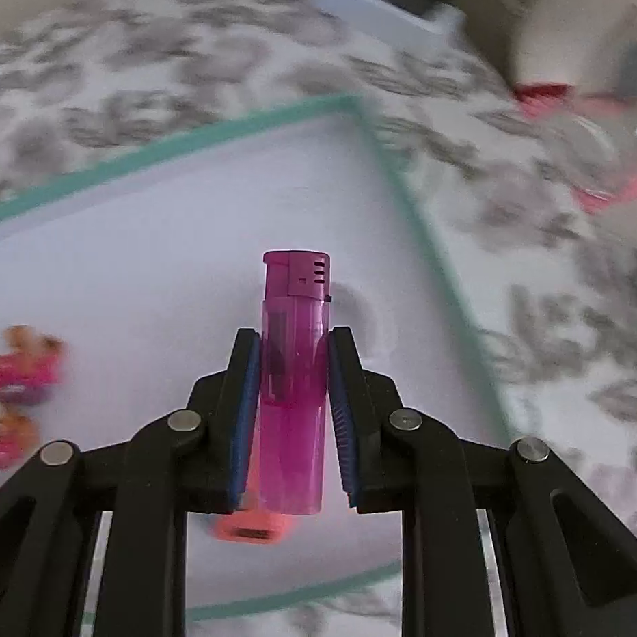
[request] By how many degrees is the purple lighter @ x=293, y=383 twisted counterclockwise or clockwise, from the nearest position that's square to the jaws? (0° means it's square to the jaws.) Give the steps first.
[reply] Ends: upper x=300, y=251; lower x=285, y=514
Axis, lower to upper (right, down, forward): [0.05, -1.00, -0.06]
Fingers: [-0.07, -0.45, 0.89]
Result: 3° clockwise
